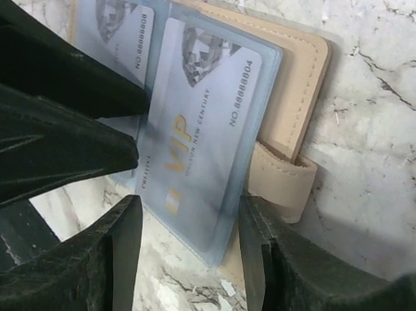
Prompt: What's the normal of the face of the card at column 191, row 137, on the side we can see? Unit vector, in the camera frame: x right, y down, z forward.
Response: x=-0.69, y=0.16, z=-0.70

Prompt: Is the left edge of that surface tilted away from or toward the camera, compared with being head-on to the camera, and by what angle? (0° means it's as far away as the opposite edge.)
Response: 47° away

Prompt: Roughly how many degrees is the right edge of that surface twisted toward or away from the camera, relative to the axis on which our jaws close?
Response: 44° toward

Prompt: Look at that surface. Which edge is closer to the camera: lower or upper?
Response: upper

